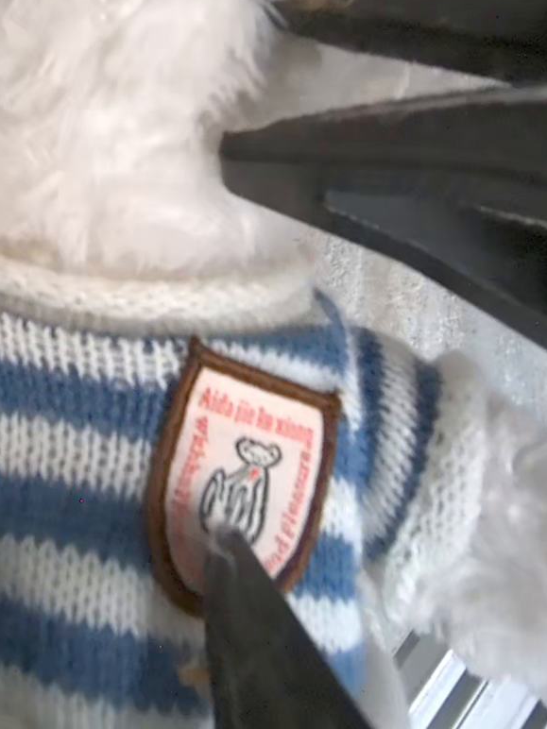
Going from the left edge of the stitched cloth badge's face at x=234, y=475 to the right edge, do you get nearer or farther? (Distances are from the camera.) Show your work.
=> Normal (right, down, forward): [0.50, 0.06, -0.86]
Result: Farther
